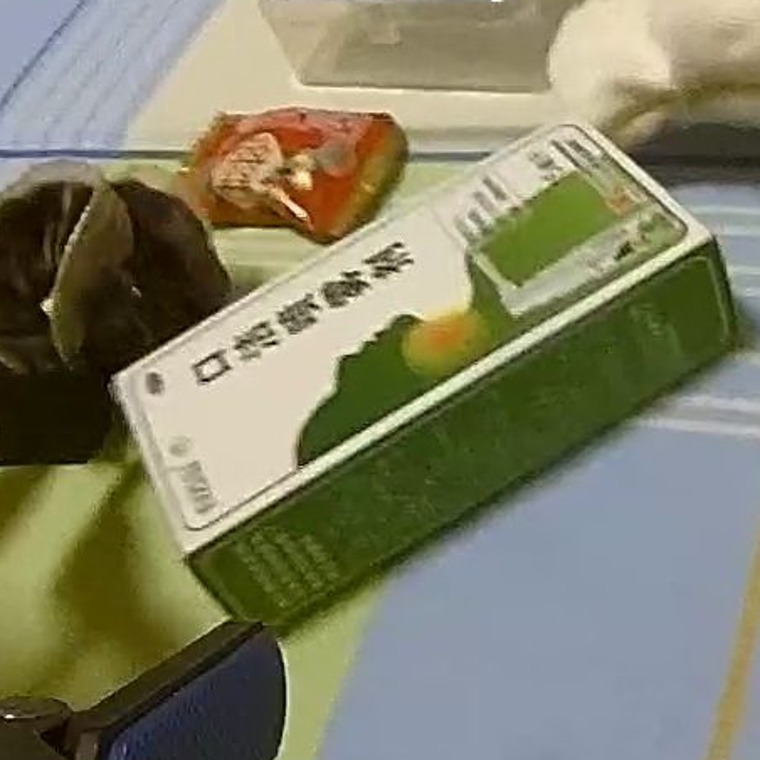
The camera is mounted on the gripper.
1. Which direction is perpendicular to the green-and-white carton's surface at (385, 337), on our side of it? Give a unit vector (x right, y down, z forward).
x=-0.34, y=-0.62, z=-0.71
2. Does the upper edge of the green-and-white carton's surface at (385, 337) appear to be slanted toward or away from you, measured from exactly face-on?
Away
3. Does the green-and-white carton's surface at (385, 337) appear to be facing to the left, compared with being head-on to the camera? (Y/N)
Y
